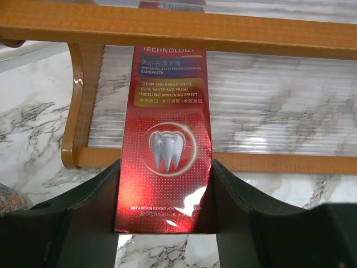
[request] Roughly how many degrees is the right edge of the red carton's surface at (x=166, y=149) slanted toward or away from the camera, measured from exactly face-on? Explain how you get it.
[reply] Normal (right, down, forward): (0.08, -0.40, -0.91)
Result: Away by 2°
